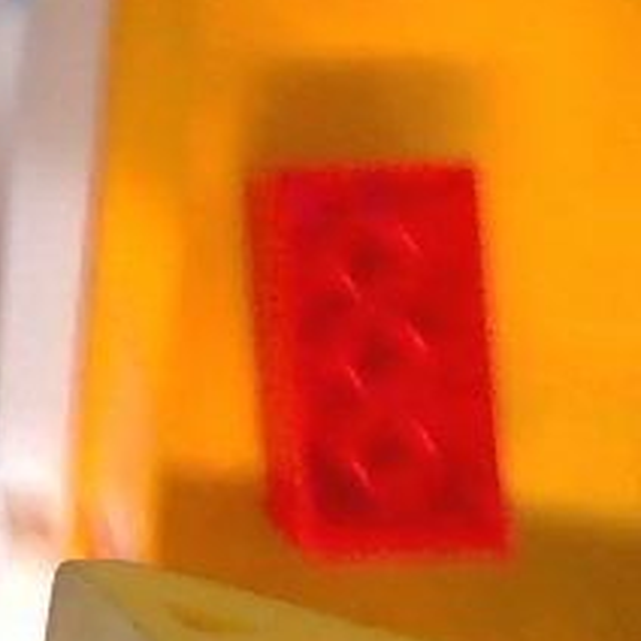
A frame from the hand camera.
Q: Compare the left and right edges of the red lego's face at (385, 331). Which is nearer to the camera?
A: The left edge
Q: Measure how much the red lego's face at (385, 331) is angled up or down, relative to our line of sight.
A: 4° down
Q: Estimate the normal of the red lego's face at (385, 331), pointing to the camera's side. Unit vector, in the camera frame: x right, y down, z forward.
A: [0.31, 0.06, -0.95]
